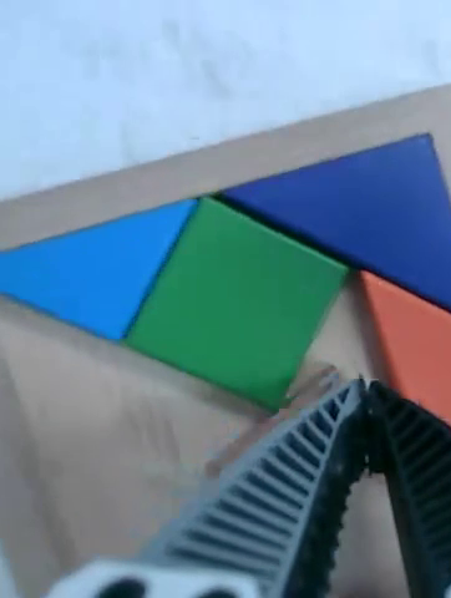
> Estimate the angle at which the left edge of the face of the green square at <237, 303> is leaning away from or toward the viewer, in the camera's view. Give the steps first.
Normal (right, down, forward): [-0.13, -0.01, -0.99]
Result: 6 degrees away.
